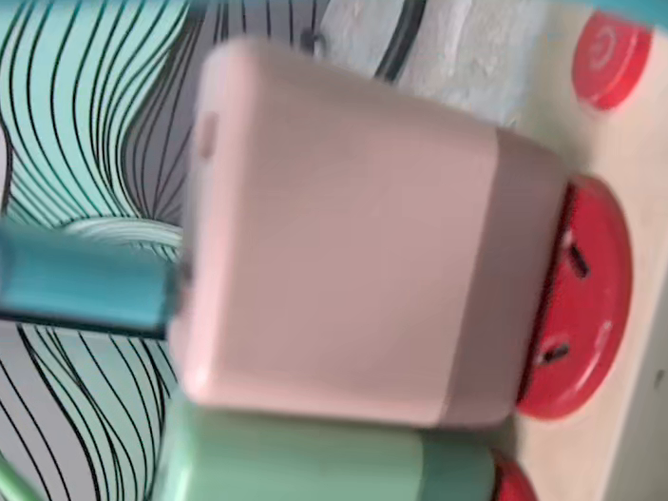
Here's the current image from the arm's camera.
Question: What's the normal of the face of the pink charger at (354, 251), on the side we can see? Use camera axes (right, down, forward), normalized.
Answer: [0.16, 0.11, -0.98]

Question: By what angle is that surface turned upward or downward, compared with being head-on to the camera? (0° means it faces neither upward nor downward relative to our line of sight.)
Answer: Down by 7°

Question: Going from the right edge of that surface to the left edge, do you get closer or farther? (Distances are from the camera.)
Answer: Closer

